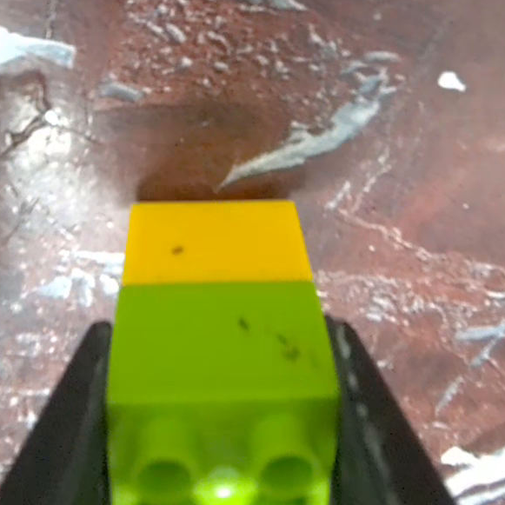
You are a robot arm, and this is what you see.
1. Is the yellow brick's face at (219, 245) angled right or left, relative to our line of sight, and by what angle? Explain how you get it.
Normal (right, down, forward): (0.04, -0.79, -0.61)
Result: Right by 1°.
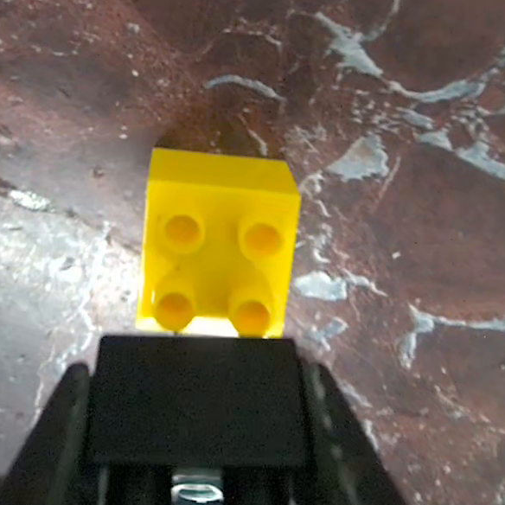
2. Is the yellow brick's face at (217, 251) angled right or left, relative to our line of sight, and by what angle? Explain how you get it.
Normal (right, down, forward): (0.16, 0.15, -0.98)
Result: Right by 6°.
